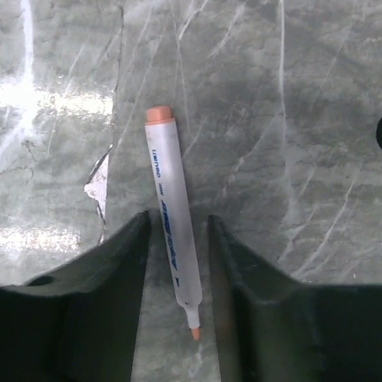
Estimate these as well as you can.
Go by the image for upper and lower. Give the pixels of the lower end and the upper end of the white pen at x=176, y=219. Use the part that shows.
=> x=194, y=340 and x=159, y=106
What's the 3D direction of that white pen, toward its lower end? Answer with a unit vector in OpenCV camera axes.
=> x=0.12, y=0.94, z=0.32
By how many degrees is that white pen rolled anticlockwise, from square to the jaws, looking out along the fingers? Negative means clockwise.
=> 9
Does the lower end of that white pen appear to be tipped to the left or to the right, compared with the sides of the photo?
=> right
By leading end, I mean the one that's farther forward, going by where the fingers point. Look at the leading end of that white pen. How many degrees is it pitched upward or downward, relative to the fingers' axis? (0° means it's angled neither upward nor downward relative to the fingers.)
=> 57° up
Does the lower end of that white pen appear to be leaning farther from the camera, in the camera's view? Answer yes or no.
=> yes
